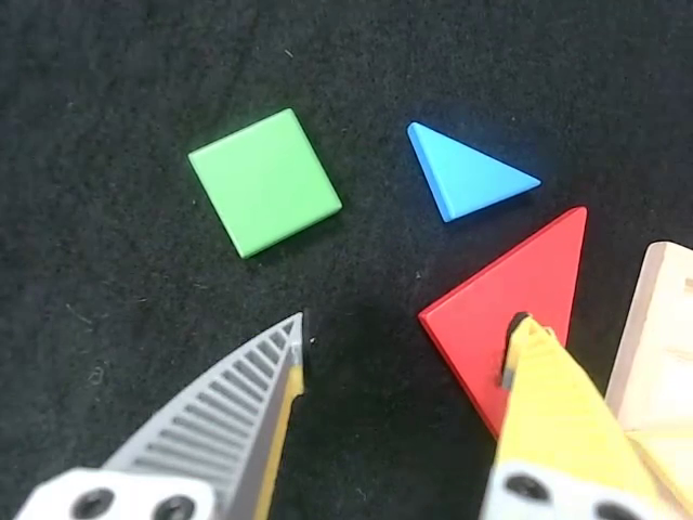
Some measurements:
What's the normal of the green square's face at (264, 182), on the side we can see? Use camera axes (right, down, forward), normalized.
x=0.16, y=-0.08, z=-0.98
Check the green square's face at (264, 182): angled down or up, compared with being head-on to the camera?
up
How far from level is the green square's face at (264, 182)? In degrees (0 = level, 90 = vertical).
1°
